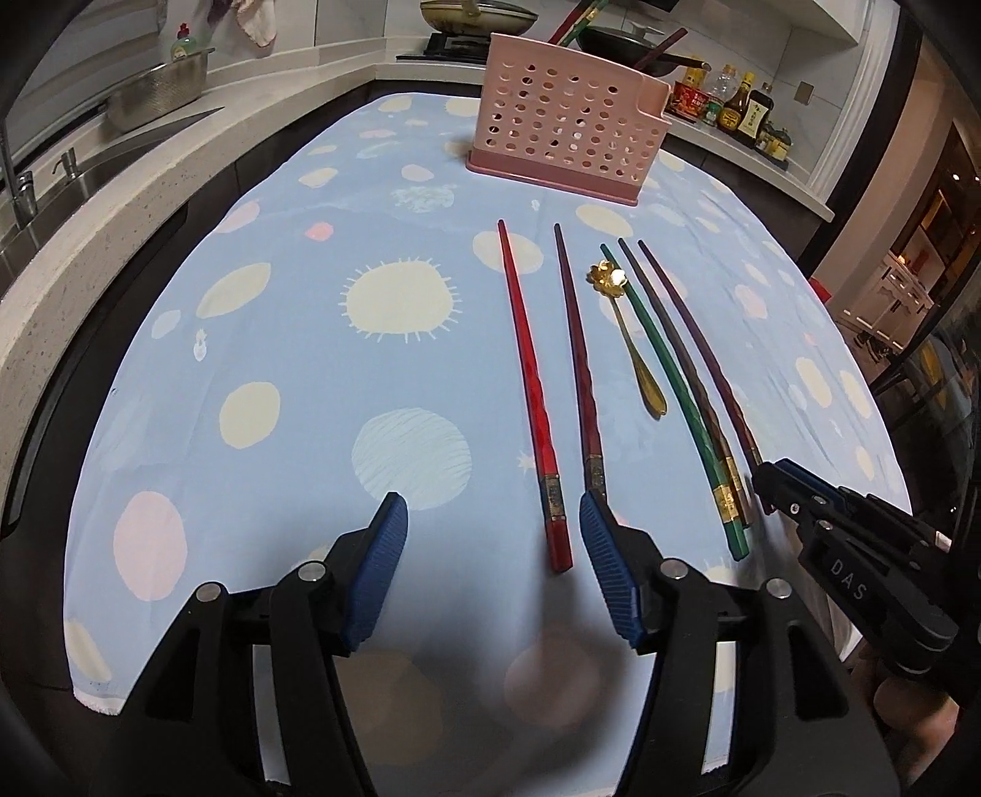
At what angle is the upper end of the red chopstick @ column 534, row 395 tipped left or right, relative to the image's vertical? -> 10° left
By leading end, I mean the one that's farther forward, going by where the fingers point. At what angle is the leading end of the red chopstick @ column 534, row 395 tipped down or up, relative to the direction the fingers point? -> 41° up
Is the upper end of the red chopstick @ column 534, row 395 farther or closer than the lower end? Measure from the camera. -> Farther
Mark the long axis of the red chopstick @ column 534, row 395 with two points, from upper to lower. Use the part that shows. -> column 499, row 220 and column 562, row 572
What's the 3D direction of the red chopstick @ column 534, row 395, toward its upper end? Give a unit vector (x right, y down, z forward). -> (-0.08, -0.83, 0.56)
